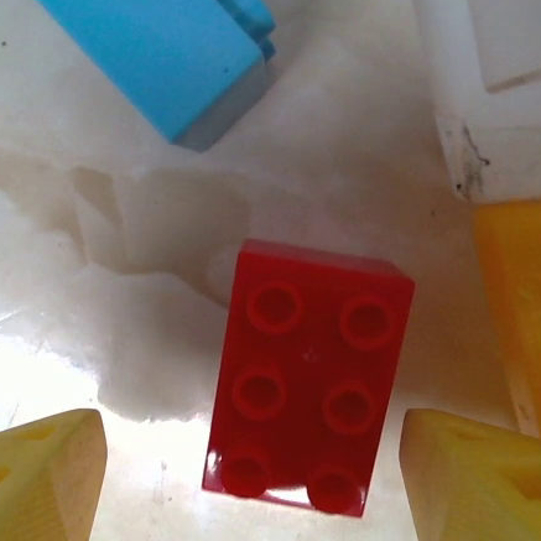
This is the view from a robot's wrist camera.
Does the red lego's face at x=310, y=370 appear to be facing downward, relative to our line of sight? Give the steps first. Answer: Normal (right, down, forward): x=-0.11, y=0.18, z=-0.98
Result: yes
